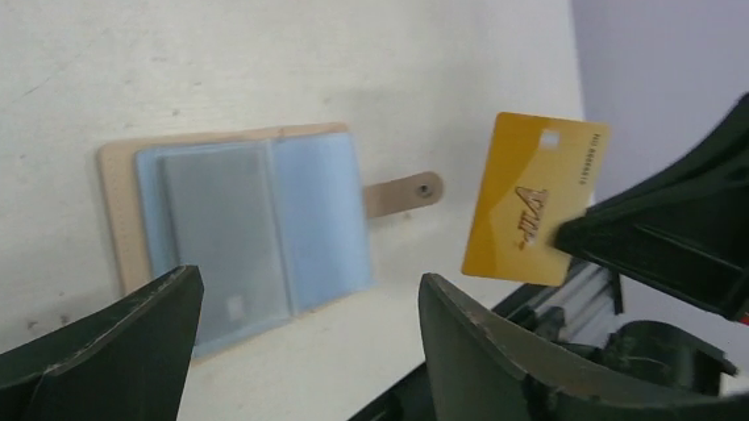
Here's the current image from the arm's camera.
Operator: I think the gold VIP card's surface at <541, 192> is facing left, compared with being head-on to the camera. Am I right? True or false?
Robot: False
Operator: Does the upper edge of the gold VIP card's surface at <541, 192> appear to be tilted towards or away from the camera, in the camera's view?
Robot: Towards
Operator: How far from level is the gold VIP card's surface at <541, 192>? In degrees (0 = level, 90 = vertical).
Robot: 49 degrees
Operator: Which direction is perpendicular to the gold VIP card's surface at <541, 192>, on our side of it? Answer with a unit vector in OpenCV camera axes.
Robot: [0.11, 0.32, -0.94]
